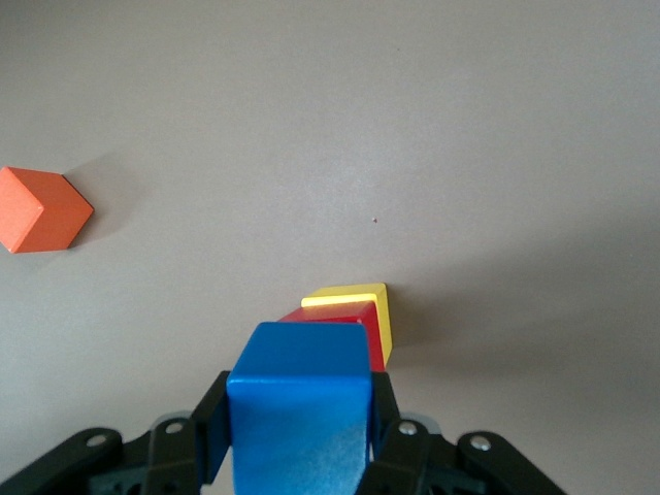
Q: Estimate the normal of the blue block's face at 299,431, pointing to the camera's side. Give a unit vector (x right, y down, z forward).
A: x=0.01, y=0.18, z=-0.98
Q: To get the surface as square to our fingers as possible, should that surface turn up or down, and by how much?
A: Turn it 4° up.
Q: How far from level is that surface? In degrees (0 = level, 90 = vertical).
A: 17°.
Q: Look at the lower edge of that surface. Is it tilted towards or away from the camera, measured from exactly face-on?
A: Away from the camera.
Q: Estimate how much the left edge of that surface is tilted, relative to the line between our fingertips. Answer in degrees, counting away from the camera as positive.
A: -1
